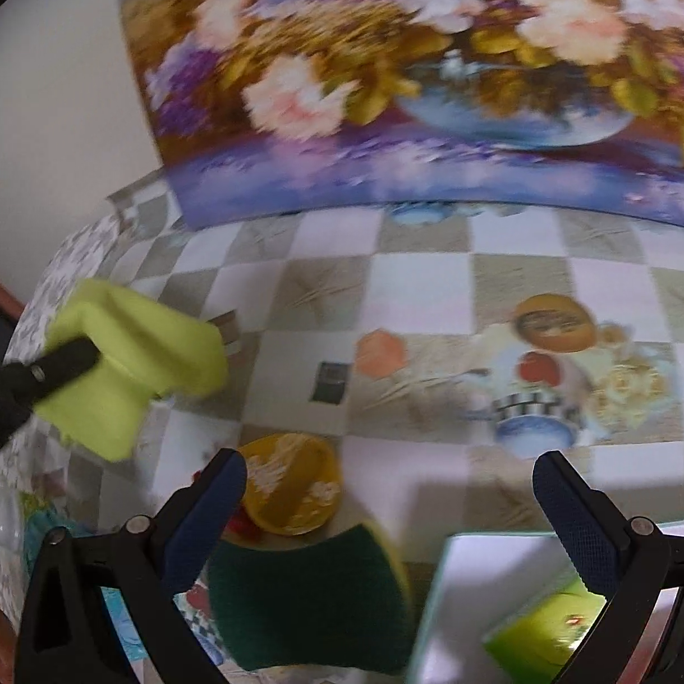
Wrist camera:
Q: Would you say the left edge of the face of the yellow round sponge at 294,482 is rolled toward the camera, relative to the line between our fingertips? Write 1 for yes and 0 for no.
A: 0
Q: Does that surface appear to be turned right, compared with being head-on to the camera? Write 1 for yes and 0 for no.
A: 0
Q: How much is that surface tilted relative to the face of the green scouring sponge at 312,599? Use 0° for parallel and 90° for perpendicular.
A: 2 degrees
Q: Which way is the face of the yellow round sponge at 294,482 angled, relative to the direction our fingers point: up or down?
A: up
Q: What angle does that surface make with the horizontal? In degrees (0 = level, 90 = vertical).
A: 2 degrees
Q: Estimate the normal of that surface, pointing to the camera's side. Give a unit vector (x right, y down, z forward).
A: x=-0.26, y=-0.46, z=-0.85
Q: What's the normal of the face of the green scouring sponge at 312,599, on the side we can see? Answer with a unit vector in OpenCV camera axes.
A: x=-0.30, y=-0.44, z=-0.85
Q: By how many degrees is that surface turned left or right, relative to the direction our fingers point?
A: left by 14 degrees
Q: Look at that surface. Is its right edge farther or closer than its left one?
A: closer
